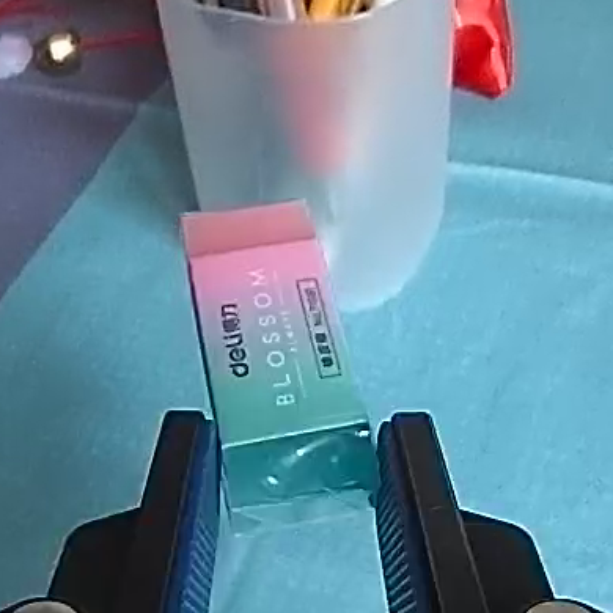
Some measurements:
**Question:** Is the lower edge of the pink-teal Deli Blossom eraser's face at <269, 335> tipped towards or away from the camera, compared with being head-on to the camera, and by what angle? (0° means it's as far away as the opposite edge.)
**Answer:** Towards the camera by 34 deg

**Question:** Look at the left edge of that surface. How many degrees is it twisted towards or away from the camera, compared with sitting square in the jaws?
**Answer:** Away from the camera by 4 deg

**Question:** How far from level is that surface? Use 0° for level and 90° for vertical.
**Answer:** 5 deg

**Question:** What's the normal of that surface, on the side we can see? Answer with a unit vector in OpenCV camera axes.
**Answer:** [-0.05, -0.59, -0.81]

